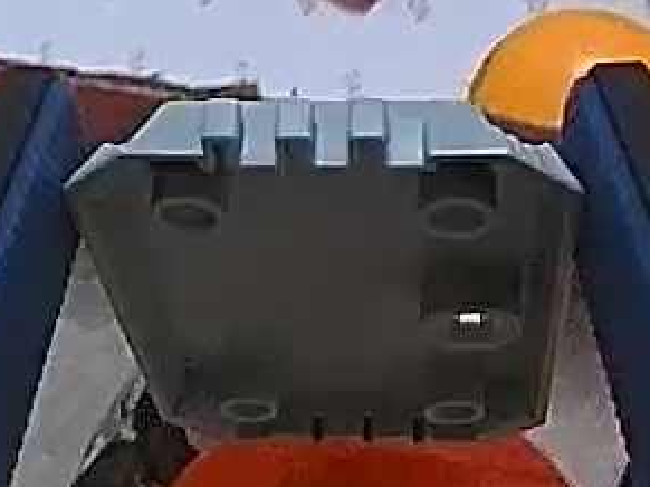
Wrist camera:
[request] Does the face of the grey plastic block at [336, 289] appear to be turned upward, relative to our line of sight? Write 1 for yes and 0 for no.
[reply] 0
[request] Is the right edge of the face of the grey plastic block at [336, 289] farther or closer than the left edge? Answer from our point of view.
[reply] closer
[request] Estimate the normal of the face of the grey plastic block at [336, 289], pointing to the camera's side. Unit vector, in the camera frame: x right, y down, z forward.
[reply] (-0.11, 0.70, -0.70)
